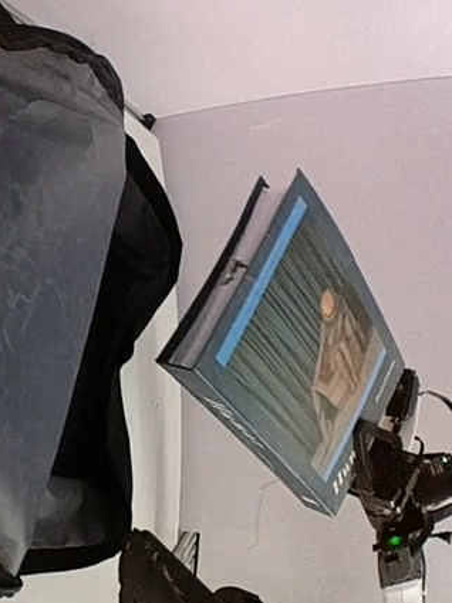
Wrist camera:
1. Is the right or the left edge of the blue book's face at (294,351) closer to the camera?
The left edge
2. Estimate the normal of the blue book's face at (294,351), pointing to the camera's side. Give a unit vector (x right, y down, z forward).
x=0.71, y=0.05, z=-0.70
